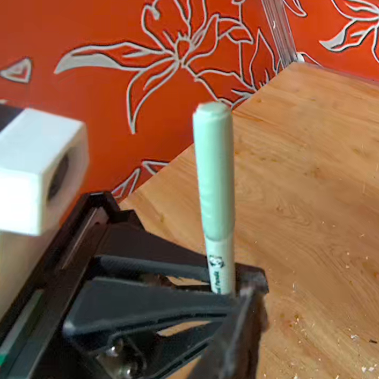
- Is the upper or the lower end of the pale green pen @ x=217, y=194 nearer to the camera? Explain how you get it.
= Ends: lower x=223, y=295; upper x=211, y=102
Axis, upper to lower (right, down, forward): x=0.11, y=0.71, z=0.70
Result: the upper end
